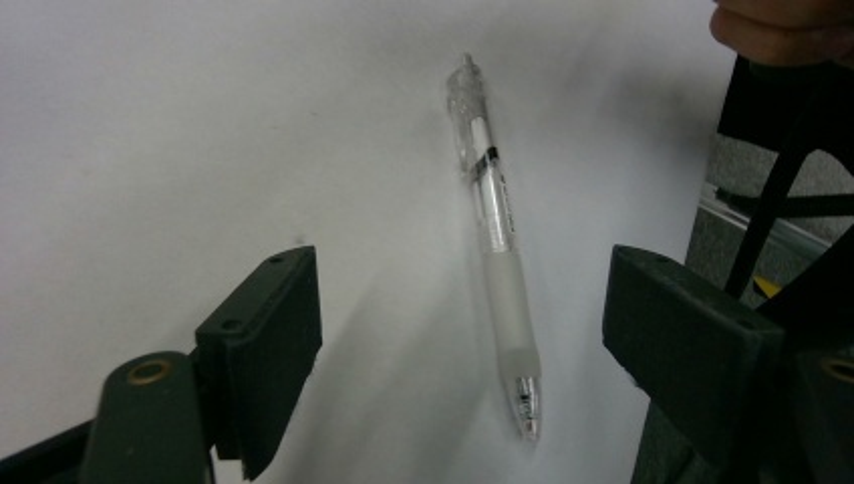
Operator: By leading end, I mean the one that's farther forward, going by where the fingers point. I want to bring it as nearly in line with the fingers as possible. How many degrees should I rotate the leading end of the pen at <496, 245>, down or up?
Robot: turn it 43° down
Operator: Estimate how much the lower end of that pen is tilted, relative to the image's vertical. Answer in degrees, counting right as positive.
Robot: 11
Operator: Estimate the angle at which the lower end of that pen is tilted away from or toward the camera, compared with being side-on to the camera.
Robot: 33° toward
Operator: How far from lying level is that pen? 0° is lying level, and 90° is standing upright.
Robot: 1°
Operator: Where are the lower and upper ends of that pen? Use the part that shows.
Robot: <535, 440> and <458, 57>
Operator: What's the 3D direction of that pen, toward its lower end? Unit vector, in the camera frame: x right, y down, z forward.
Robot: x=0.10, y=0.87, z=-0.48
